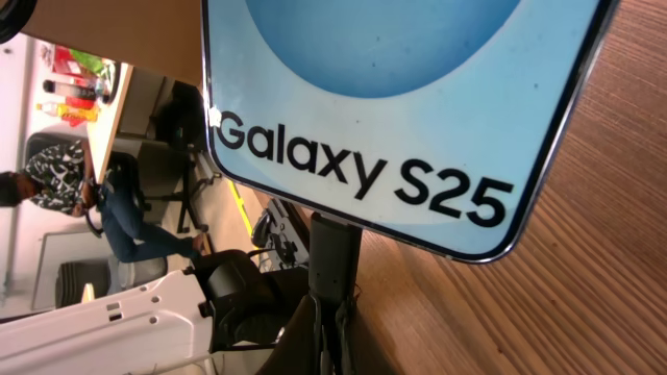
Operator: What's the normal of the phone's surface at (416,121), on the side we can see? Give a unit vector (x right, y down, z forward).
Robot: x=-0.39, y=0.29, z=-0.88
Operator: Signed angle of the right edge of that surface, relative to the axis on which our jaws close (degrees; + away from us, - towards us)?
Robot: -23
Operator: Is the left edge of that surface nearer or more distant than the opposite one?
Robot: more distant
